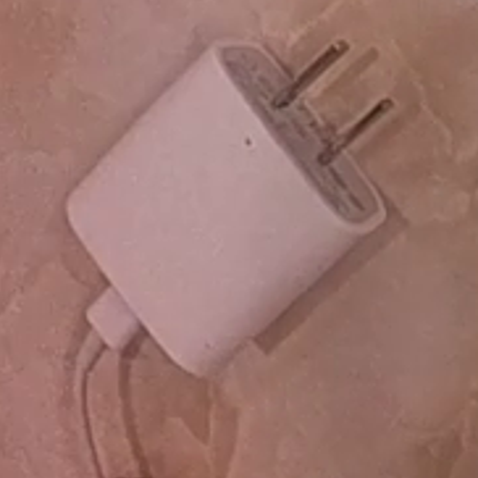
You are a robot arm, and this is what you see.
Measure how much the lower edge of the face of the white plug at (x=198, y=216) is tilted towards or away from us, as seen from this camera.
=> 11 degrees away from us
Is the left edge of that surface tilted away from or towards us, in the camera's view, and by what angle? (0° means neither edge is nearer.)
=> 26 degrees away from us
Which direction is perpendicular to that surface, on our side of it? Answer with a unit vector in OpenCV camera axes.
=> x=-0.38, y=0.19, z=-0.90
